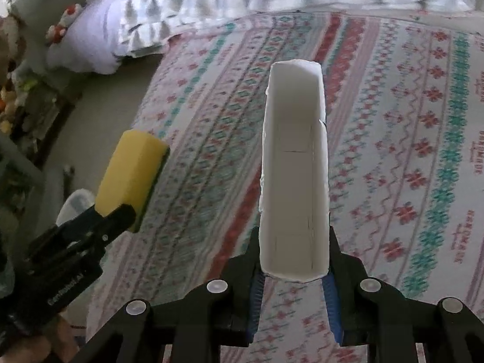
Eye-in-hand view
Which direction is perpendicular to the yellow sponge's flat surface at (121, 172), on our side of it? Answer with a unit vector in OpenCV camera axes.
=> (-0.47, -0.32, -0.82)
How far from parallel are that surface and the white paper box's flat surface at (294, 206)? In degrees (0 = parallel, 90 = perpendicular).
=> 10 deg
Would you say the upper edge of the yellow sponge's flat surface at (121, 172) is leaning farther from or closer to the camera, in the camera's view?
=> farther
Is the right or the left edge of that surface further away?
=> left
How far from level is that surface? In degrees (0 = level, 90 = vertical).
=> 3 deg
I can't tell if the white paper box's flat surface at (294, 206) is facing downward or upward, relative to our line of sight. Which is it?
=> up
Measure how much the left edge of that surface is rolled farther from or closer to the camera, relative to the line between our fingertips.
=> farther by 9 deg
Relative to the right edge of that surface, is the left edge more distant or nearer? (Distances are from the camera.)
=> more distant
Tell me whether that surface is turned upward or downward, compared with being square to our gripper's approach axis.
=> up
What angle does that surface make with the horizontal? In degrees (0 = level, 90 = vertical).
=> 11 deg
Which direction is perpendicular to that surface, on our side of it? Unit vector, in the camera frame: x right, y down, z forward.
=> (-0.33, -0.27, -0.91)
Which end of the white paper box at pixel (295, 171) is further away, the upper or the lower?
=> upper
